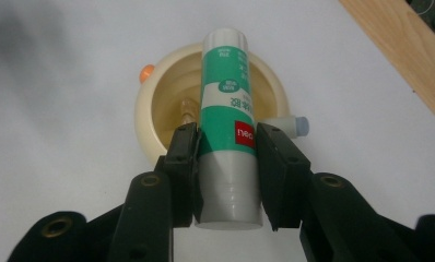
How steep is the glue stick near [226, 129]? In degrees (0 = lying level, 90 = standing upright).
11 deg.
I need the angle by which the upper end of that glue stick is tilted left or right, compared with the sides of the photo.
Left by 2 deg.
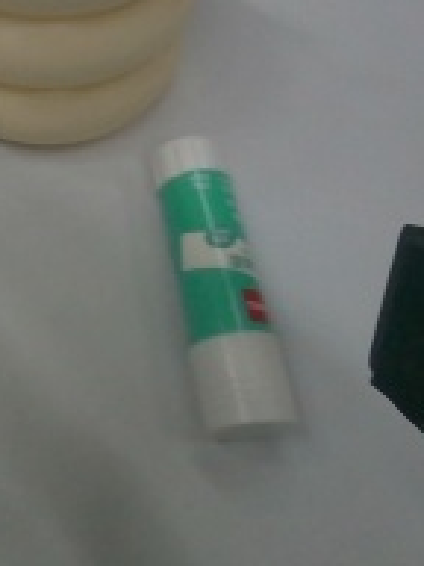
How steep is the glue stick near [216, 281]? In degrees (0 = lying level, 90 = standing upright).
0 deg.
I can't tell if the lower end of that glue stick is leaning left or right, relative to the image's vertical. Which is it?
Right.
